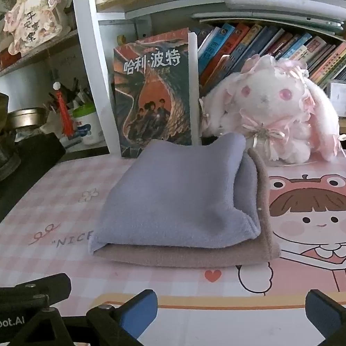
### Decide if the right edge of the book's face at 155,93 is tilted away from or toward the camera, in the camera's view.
toward the camera

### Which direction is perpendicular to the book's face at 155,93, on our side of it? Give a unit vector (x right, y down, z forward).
x=-0.51, y=0.27, z=-0.82

